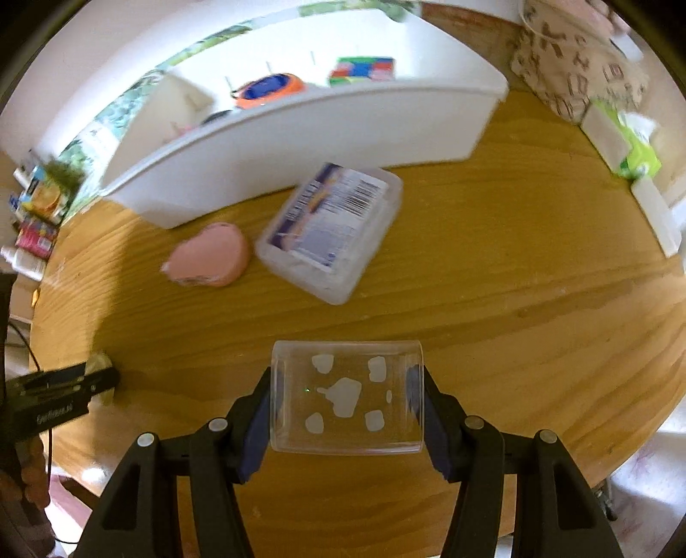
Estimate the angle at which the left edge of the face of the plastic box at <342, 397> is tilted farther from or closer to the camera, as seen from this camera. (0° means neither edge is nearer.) 5 degrees farther
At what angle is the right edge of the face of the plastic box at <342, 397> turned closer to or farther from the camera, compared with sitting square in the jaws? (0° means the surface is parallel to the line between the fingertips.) 5 degrees closer
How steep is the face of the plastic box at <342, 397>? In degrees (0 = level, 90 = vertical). 2 degrees
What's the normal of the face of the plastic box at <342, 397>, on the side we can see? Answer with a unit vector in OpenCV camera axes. [-0.09, -0.37, -0.93]
